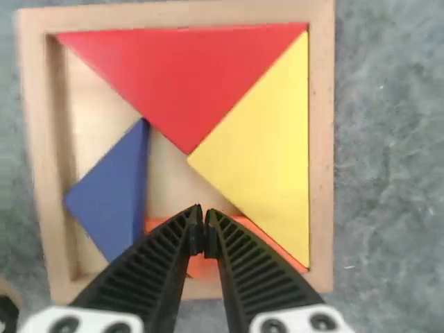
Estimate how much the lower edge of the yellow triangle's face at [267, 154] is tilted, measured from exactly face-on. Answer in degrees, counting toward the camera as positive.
-7

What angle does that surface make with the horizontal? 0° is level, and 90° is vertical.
2 degrees.

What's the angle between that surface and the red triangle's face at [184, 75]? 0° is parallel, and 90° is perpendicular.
2 degrees.

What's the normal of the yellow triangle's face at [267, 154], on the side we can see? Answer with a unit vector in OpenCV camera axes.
(0.00, 0.16, -0.99)

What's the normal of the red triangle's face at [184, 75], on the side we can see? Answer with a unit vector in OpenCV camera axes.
(-0.02, 0.13, -0.99)

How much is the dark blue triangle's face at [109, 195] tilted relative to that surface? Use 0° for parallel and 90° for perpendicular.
8 degrees.

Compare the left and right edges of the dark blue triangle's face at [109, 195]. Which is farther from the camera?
Left.

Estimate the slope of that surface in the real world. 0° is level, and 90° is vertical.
8 degrees.

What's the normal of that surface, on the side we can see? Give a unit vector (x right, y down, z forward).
(-0.10, 0.03, -0.99)

